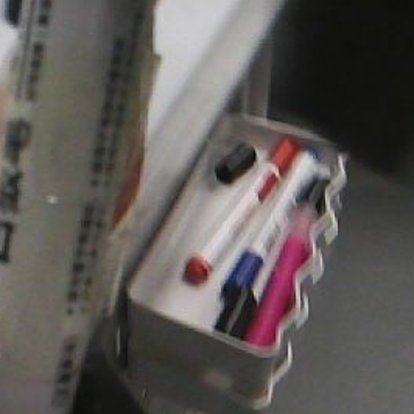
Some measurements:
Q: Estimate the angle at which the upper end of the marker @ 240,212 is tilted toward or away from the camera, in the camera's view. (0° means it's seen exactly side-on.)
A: 46° away from the camera
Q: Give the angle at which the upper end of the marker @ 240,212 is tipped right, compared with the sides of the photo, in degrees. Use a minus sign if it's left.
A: 37
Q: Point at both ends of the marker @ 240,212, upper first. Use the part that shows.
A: 295,141 and 188,281
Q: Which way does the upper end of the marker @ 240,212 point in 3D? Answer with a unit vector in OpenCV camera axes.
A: [0.45, -0.57, 0.69]
